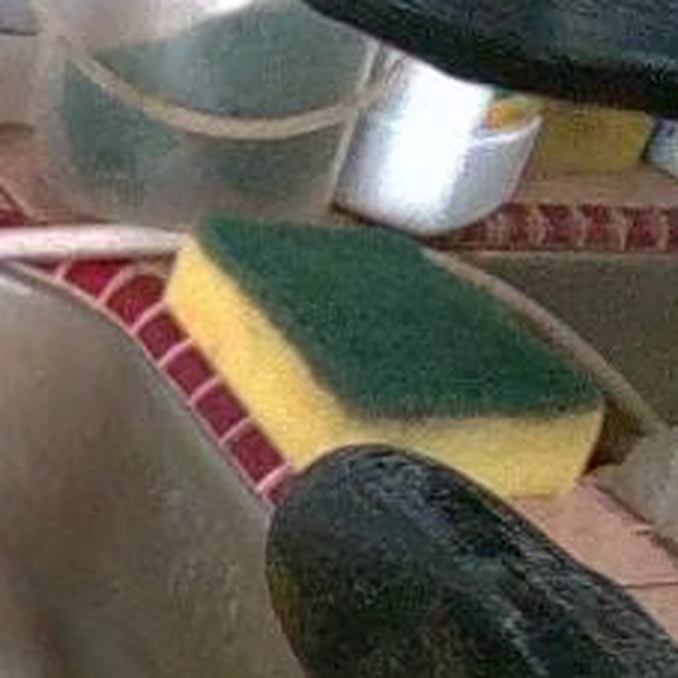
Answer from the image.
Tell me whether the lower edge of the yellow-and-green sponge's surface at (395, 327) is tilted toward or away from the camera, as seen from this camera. toward the camera
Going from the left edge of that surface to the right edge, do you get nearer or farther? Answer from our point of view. farther
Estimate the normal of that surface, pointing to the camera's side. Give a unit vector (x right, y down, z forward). [0.31, -0.82, -0.48]
